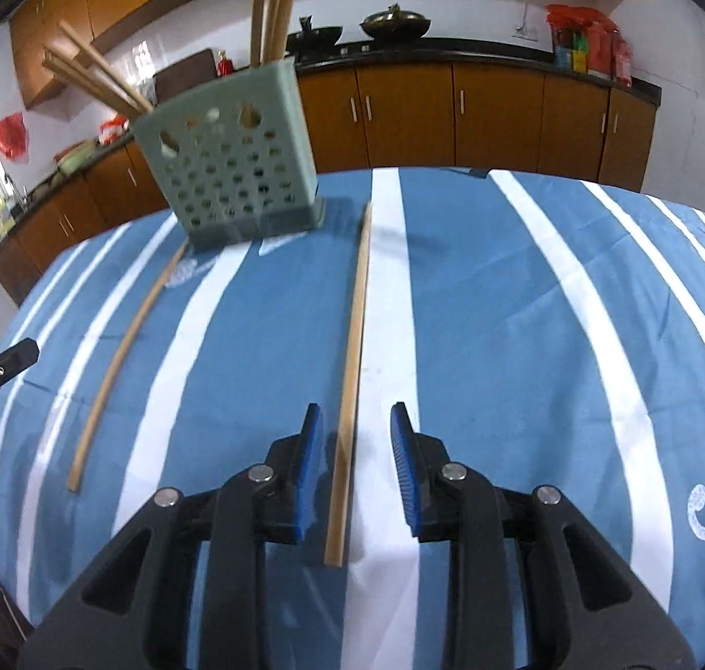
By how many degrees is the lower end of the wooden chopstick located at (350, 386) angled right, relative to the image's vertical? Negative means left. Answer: -6
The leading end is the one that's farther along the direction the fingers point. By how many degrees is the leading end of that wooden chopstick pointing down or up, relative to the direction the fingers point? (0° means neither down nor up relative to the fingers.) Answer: 37° up
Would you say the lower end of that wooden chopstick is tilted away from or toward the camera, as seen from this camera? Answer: toward the camera
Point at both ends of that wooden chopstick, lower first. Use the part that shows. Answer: (332, 566) and (368, 203)
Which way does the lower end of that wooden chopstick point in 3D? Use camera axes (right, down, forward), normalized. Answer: (-0.08, 0.78, -0.61)
